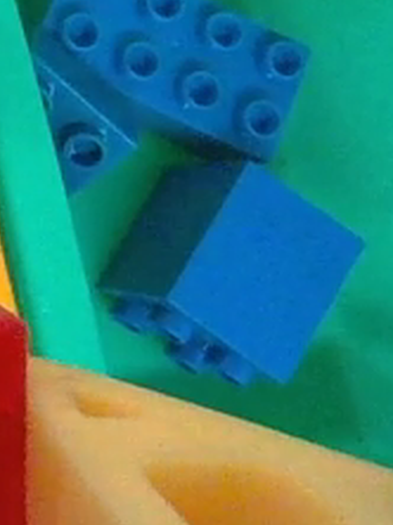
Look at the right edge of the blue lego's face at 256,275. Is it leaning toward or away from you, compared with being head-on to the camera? away
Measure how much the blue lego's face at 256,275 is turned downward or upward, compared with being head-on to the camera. down by 2 degrees
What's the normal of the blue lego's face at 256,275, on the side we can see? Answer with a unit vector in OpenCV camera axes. (0.53, 0.03, -0.85)
